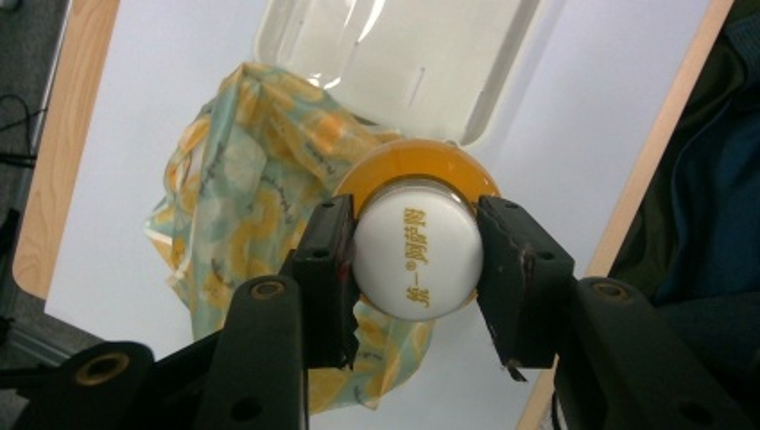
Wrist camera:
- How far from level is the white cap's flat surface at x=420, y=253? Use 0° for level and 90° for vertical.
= 7°.
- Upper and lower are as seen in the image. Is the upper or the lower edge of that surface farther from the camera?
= Lower.
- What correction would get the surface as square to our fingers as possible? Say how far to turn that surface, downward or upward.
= Turn it down by 6°.
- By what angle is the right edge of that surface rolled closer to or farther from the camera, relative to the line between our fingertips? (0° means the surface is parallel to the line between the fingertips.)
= Closer by 4°.
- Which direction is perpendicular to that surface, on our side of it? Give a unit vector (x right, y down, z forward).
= [-0.07, 0.20, -0.98]
